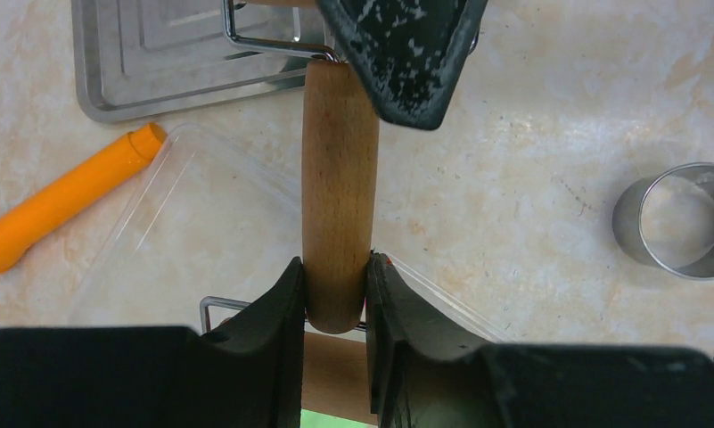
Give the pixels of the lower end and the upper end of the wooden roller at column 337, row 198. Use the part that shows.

column 335, row 333 and column 339, row 61

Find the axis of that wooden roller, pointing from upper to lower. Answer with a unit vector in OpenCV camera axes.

x=-0.03, y=0.93, z=0.37

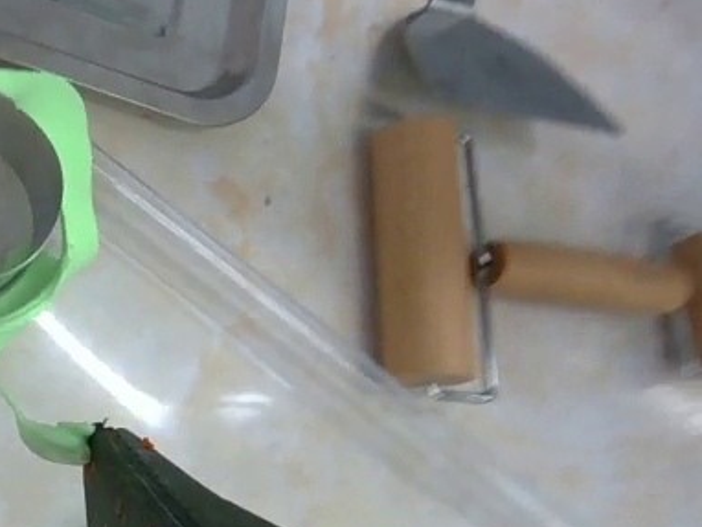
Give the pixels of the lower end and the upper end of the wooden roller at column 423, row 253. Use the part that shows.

column 429, row 385 and column 416, row 118

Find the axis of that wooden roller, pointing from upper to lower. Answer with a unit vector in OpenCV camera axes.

x=0.05, y=0.95, z=-0.30

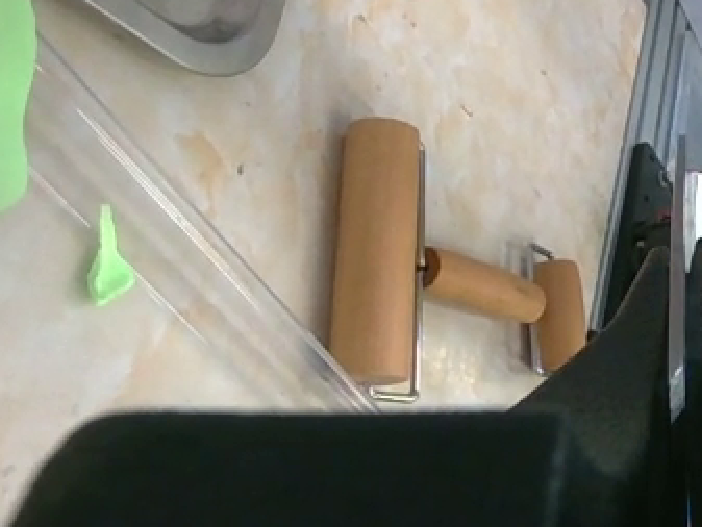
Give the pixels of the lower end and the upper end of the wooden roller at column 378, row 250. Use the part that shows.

column 374, row 386 and column 383, row 119

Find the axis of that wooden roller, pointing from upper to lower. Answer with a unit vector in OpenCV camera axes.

x=-0.02, y=0.97, z=-0.25

